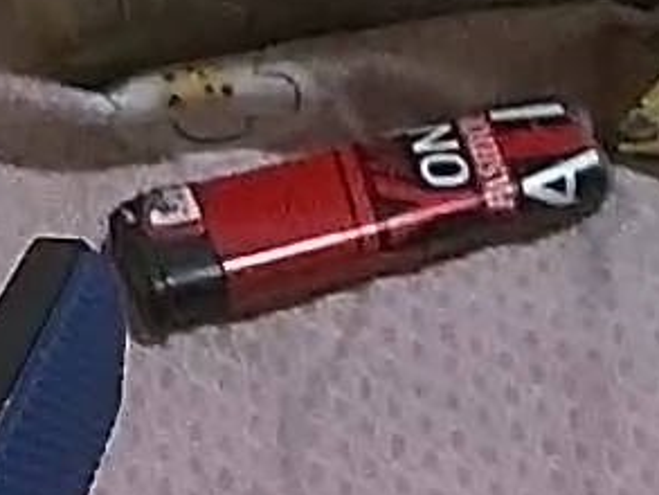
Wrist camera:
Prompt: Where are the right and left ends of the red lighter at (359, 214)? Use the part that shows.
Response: (604, 140) and (112, 282)

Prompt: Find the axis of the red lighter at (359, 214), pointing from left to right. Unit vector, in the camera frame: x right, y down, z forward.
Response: [0.92, -0.27, 0.29]

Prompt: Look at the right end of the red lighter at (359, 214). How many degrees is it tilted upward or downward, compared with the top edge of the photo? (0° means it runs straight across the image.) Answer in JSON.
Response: {"direction": "up", "degrees": 16}

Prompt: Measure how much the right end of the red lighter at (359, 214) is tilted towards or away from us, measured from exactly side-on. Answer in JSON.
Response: {"direction": "away", "degrees": 19}

